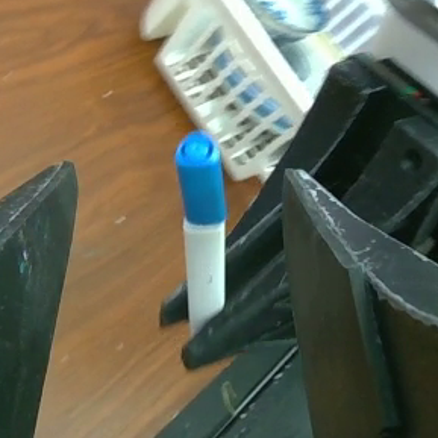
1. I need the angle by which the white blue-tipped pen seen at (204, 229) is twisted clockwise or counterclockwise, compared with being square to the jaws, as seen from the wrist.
1° counterclockwise
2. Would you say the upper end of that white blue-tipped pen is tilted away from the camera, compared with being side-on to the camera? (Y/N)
N
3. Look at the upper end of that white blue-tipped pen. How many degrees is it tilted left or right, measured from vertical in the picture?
2° left
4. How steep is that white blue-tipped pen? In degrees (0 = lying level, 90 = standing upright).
55°
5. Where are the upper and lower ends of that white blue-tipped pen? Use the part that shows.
(201, 132) and (207, 333)
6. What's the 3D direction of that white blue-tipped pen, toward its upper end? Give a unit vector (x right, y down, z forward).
[0.00, -0.56, -0.83]
